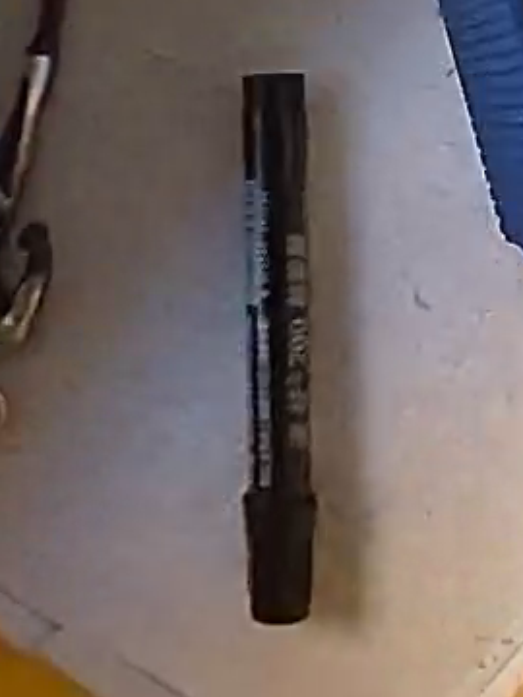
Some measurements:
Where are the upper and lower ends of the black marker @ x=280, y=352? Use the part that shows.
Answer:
x=275, y=72 and x=282, y=624
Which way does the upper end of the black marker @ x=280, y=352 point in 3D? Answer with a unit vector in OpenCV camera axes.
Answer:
[-0.02, -0.98, -0.21]
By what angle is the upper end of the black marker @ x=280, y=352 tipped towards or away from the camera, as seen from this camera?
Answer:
Towards by 13 deg.
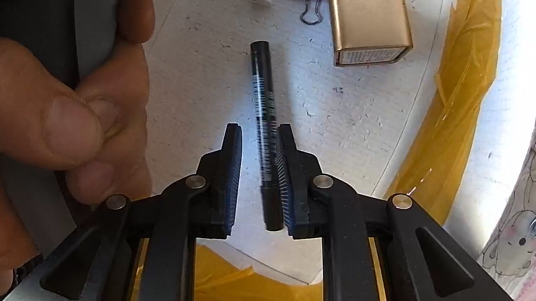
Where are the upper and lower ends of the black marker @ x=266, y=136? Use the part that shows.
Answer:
x=259, y=41 and x=272, y=231
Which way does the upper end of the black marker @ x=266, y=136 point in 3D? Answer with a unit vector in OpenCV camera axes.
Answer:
[-0.07, -0.99, -0.13]
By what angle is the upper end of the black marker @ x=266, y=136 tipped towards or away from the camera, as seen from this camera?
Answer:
Towards by 5 deg.
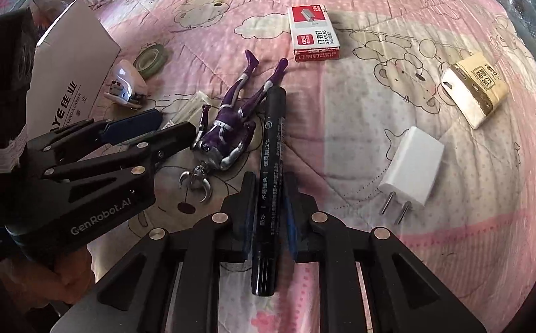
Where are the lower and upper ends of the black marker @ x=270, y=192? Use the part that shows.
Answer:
x=262, y=296 and x=276, y=86
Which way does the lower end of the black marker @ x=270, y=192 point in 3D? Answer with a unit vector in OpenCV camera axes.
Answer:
[-0.07, 0.97, -0.23]
